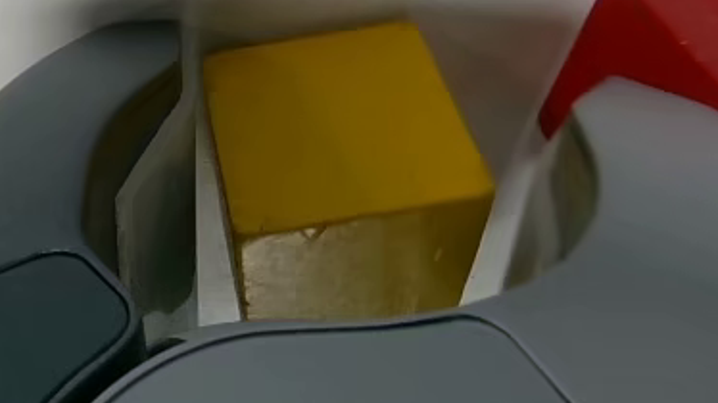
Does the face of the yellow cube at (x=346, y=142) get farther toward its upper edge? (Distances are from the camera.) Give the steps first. Normal (right, down, forward): [0.08, -0.53, -0.85]
Result: Yes
